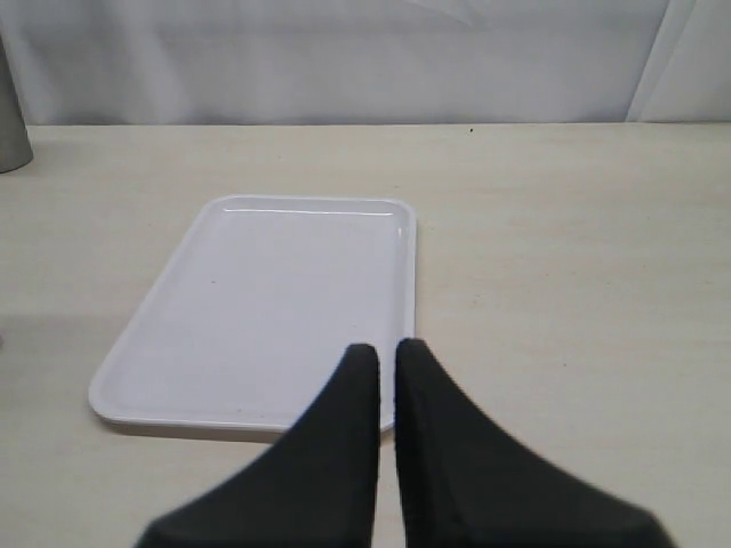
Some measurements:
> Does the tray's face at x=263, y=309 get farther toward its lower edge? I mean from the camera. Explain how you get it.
Normal (right, down, forward): x=0.00, y=-0.81, z=-0.59
Result: no
